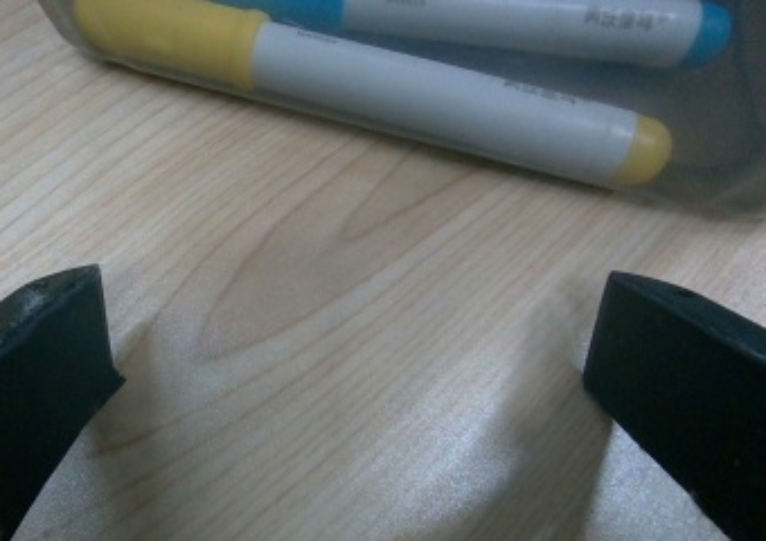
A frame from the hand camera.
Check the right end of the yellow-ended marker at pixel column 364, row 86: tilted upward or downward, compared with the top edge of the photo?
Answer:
down
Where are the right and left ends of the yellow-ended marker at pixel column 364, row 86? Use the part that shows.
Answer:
column 668, row 157 and column 72, row 21
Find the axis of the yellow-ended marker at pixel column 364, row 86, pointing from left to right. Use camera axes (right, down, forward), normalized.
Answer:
[0.96, 0.26, 0.05]
